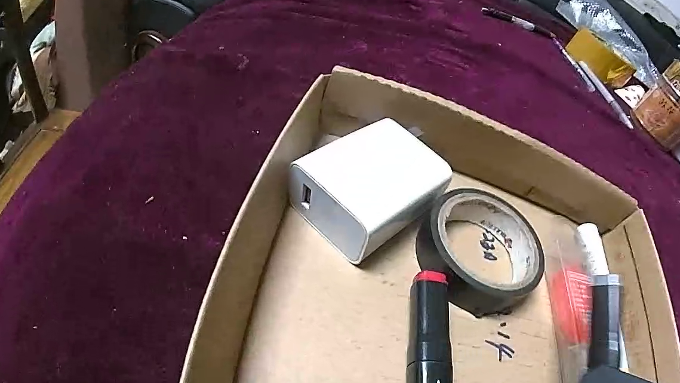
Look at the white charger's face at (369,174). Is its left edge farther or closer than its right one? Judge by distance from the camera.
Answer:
Closer
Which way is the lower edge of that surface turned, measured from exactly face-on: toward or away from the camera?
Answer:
Toward the camera
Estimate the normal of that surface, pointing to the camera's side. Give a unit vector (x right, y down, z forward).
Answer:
x=0.20, y=-0.61, z=-0.77
